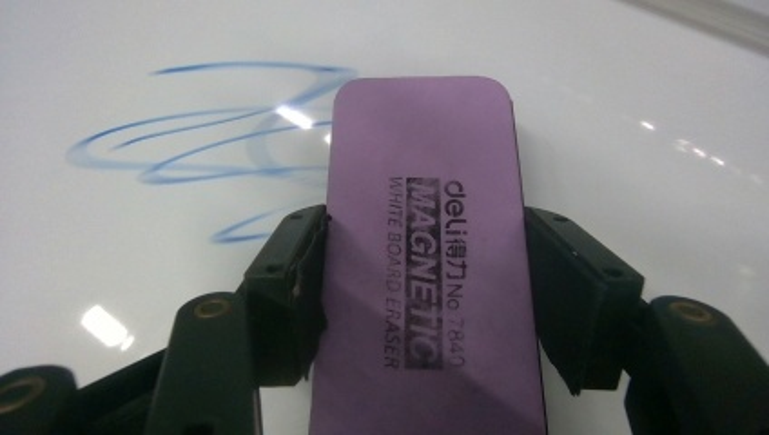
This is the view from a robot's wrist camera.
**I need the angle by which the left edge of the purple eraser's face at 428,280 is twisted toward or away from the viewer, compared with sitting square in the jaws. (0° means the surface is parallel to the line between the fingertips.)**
Away by 3°.

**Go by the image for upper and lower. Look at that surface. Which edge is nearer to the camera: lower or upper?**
Lower.

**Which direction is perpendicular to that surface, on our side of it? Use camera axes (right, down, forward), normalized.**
x=-0.05, y=-0.29, z=-0.95

